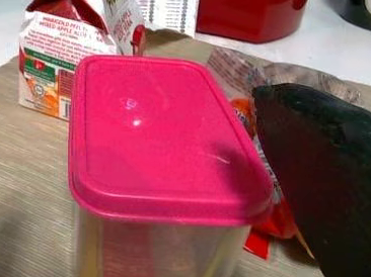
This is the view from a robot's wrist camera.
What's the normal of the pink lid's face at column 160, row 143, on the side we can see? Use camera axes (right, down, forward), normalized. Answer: x=0.14, y=-0.79, z=-0.59
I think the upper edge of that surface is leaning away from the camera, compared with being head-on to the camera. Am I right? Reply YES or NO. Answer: YES
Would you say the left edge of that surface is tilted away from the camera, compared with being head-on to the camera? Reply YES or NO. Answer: NO
